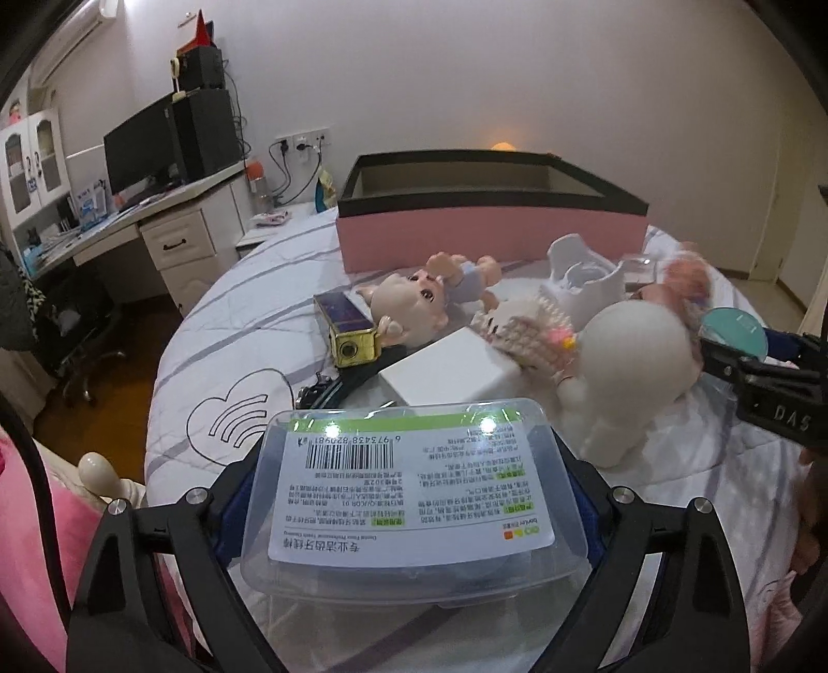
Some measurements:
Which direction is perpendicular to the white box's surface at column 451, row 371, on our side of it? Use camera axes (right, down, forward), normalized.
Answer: (-0.07, -0.75, -0.66)
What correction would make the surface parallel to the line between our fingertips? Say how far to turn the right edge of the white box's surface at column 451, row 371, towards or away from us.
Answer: turn it 6° away from us
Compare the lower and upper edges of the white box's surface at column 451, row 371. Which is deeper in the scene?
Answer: upper
